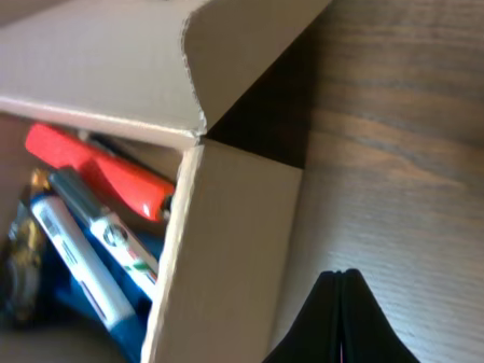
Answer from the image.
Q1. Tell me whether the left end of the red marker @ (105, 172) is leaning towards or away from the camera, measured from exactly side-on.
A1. Away.

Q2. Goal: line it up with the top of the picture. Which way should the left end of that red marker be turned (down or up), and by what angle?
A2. Turn it 27 deg down.

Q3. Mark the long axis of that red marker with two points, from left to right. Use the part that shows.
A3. (27, 132) and (170, 205)

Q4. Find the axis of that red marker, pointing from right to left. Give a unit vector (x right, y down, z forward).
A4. x=-0.84, y=-0.42, z=0.35

